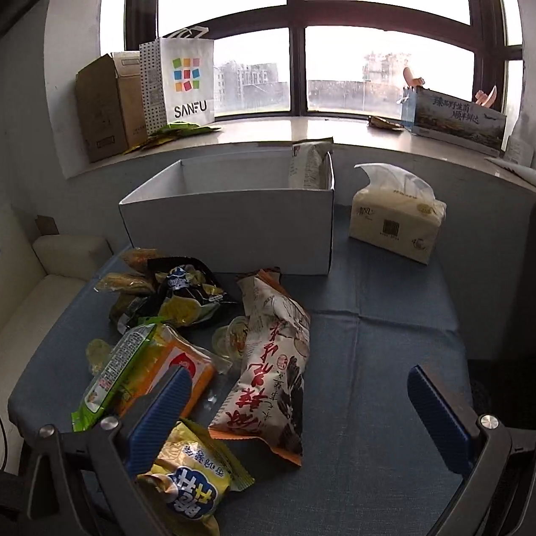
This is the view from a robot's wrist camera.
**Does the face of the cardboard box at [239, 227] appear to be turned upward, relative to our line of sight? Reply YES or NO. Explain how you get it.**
Normal (right, down, forward): (-0.15, 0.62, -0.77)
Result: NO

